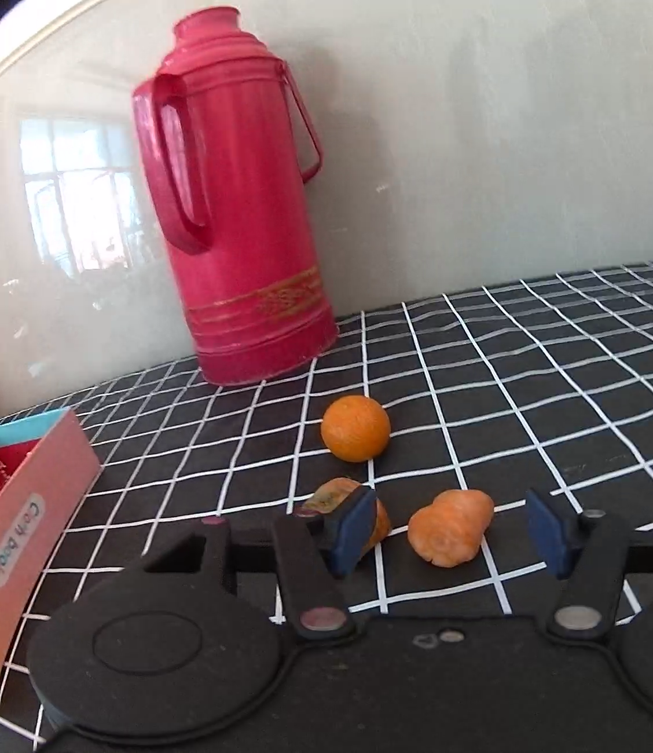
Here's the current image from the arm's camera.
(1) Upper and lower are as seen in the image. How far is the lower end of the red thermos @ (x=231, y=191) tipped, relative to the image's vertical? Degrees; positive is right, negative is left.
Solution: 9
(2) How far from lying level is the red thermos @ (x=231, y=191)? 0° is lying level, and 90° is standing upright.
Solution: 87 degrees.
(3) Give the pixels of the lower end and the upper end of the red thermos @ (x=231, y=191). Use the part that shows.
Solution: (x=274, y=377) and (x=216, y=6)
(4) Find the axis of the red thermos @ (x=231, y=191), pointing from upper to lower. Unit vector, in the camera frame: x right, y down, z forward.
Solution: x=0.21, y=0.87, z=0.44
